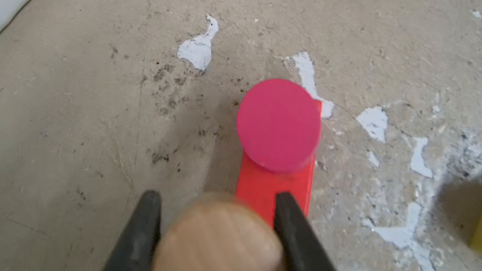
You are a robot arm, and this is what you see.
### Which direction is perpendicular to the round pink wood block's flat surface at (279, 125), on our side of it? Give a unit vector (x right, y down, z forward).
(-0.13, -0.12, -0.98)

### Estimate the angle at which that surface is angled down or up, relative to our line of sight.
up by 8°

